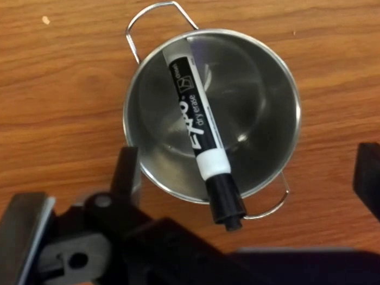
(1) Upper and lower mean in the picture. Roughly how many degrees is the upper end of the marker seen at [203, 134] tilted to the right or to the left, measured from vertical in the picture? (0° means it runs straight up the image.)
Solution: To the left by 18°
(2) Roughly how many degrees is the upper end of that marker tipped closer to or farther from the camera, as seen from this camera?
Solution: Farther from the camera by 21°
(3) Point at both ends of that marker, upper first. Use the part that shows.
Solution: [174, 42] and [234, 230]
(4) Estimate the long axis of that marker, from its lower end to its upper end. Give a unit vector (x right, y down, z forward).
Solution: (-0.27, -0.91, 0.33)
